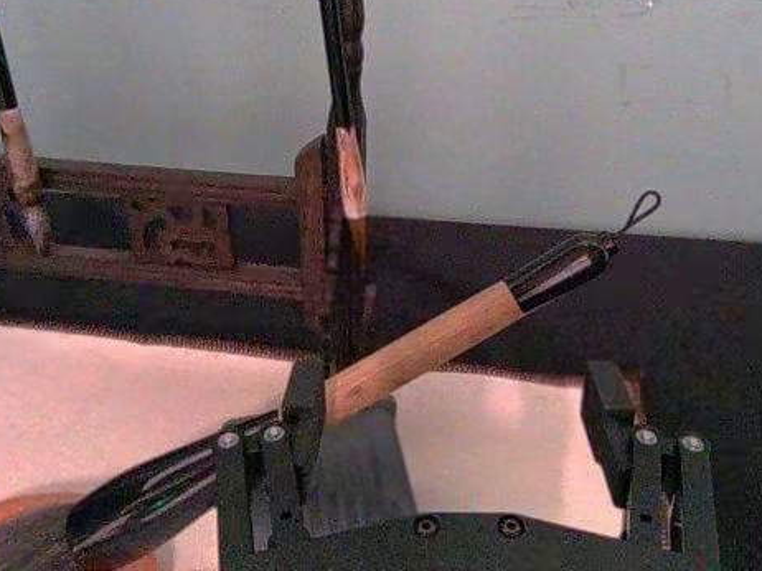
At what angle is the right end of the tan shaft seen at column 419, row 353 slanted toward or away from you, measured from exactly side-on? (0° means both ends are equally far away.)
6 deg toward me
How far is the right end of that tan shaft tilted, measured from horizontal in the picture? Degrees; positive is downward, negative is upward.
-29
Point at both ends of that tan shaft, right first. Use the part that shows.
column 514, row 300 and column 320, row 407
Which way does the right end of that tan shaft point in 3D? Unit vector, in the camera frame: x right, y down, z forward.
x=0.87, y=-0.47, z=-0.11
